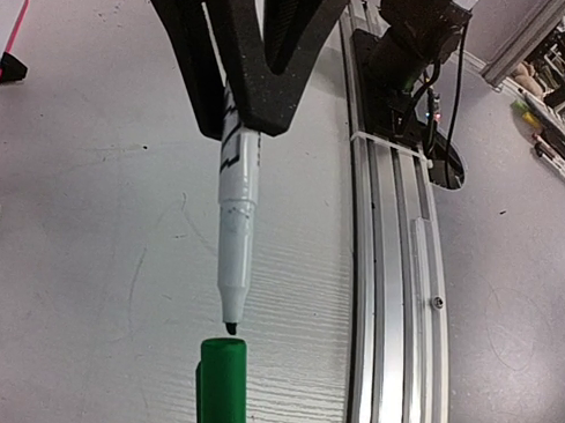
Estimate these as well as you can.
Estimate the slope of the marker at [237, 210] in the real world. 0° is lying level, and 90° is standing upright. 22 degrees.
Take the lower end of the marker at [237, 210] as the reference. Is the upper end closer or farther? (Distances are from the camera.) Farther.
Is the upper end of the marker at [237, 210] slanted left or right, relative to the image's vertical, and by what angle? Right by 3 degrees.
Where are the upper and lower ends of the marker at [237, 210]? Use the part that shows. [243, 85] and [231, 334]
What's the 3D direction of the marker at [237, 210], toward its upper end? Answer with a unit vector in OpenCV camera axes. x=0.04, y=-0.99, z=0.16
